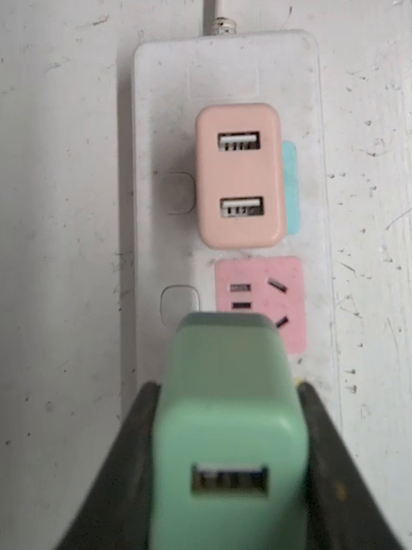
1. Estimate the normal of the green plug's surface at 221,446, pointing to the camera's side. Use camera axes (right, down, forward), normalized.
[-0.06, 0.41, -0.91]
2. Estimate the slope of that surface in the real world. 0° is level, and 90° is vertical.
16 deg.
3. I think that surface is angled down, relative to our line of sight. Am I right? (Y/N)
Y
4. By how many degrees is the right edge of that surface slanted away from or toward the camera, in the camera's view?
Toward the camera by 2 deg.
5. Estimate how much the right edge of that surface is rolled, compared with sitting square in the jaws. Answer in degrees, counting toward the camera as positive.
2
